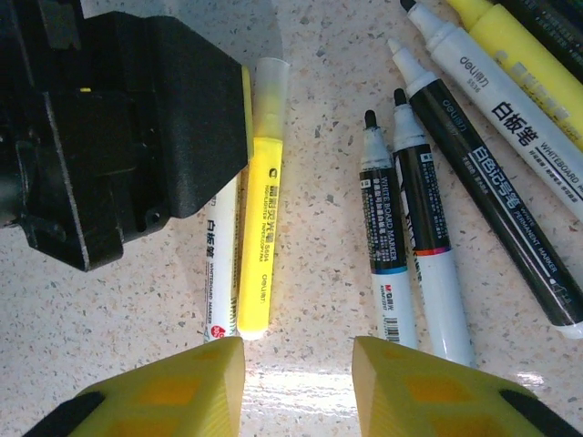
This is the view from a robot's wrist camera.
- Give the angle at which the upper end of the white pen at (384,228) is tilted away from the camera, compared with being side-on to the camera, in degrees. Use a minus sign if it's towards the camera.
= -4
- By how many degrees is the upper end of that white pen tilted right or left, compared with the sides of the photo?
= Left by 7°.
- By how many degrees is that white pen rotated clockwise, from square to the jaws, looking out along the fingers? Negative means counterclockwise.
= -7
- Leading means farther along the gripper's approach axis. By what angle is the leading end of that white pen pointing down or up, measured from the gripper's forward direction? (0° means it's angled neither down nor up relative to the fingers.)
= Up by 65°.
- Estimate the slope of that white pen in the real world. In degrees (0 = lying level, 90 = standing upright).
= 2°.
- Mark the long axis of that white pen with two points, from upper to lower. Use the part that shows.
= (370,110) and (397,348)
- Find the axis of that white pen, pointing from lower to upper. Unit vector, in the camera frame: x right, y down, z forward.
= [-0.12, -0.99, -0.01]
